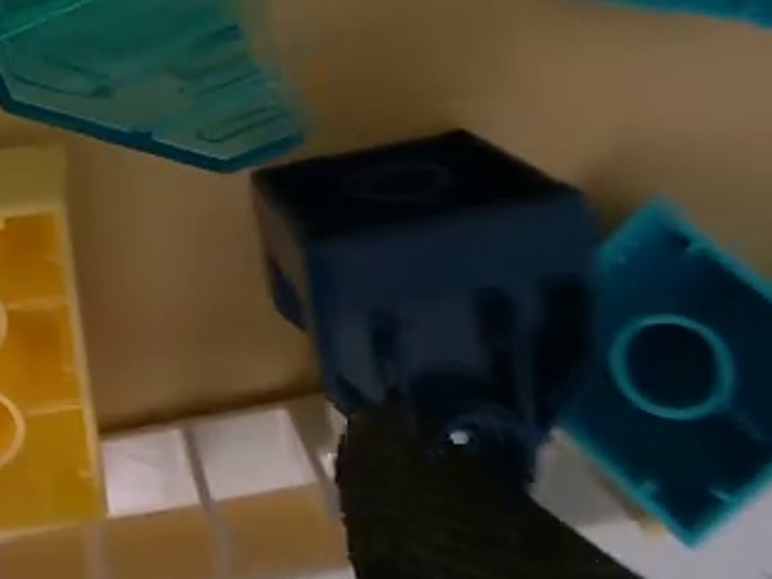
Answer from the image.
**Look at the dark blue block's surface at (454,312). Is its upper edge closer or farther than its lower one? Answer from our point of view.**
Closer.

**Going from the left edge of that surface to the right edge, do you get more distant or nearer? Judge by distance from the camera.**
More distant.

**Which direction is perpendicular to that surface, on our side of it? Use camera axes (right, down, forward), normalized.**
[0.27, 0.39, -0.88]

